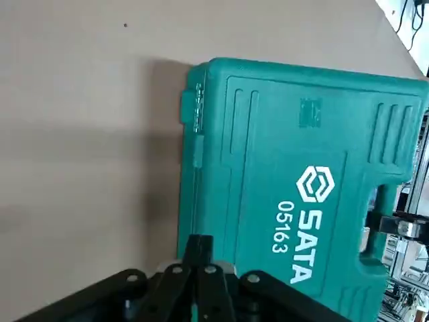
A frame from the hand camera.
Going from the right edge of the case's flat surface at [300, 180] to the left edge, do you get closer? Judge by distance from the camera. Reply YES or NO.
YES
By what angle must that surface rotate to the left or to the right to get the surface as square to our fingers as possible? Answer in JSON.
{"turn": "left", "degrees": 16}
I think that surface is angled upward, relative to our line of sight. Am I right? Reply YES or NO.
NO
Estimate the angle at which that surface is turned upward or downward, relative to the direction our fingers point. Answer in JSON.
{"direction": "down", "degrees": 5}
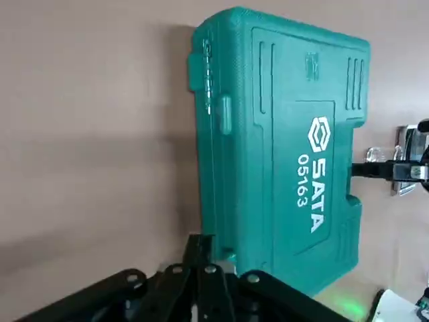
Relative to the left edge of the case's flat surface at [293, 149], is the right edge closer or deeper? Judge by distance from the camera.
Deeper
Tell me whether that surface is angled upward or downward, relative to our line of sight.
Down
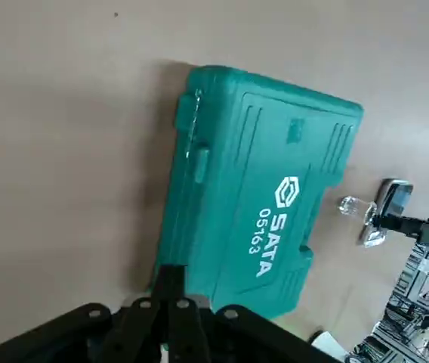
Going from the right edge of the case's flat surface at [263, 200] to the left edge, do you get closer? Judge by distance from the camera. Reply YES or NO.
YES
